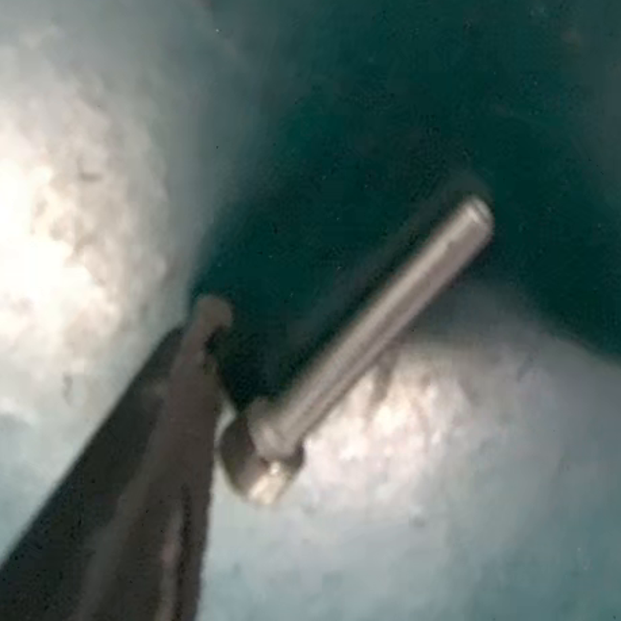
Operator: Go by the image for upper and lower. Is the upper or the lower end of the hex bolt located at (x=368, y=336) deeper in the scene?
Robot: Lower.
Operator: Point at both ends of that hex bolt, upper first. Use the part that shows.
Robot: (x=489, y=206) and (x=231, y=482)
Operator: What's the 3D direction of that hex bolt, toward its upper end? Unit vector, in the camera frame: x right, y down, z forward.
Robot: (0.68, -0.62, -0.38)
